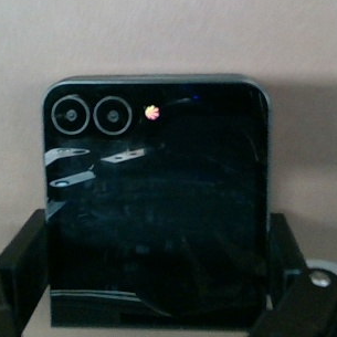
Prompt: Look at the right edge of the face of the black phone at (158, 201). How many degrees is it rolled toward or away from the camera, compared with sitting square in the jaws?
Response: Toward the camera by 2 deg

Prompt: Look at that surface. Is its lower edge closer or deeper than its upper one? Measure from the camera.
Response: Deeper

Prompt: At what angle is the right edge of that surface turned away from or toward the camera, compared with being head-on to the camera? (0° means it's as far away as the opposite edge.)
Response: Toward the camera by 6 deg

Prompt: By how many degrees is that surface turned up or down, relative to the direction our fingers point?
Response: Up by 2 deg

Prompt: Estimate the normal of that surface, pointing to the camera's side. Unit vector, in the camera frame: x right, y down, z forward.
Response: [-0.07, 0.29, -0.95]

